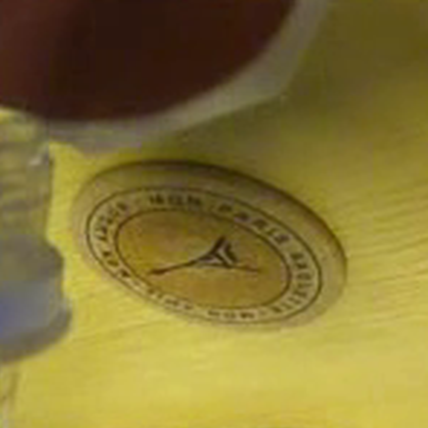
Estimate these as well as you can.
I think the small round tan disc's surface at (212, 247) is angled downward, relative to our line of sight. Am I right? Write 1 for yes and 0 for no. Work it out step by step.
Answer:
Normal (right, down, forward): x=-0.26, y=0.76, z=-0.60
Result: 1
